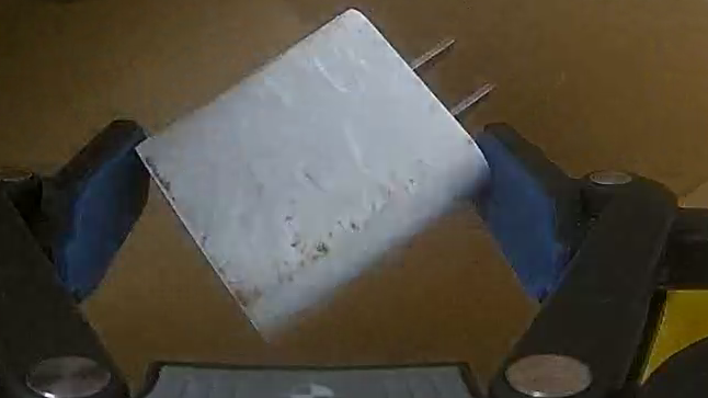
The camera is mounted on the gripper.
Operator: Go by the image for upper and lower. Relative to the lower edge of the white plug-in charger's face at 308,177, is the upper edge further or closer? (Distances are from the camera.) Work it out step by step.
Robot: Normal (right, down, forward): [0.00, -0.31, -0.95]
Result: further
